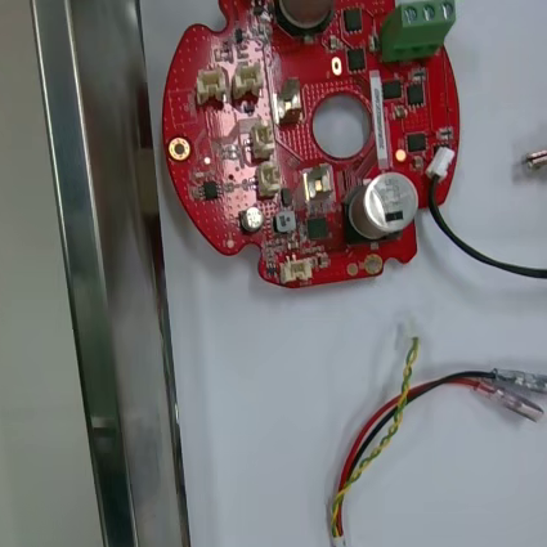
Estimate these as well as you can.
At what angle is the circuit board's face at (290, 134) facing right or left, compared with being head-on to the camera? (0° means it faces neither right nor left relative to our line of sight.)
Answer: right by 12 deg
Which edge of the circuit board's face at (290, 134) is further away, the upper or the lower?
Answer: upper
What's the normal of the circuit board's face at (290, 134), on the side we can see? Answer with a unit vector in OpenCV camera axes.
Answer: (0.17, -0.09, -0.98)
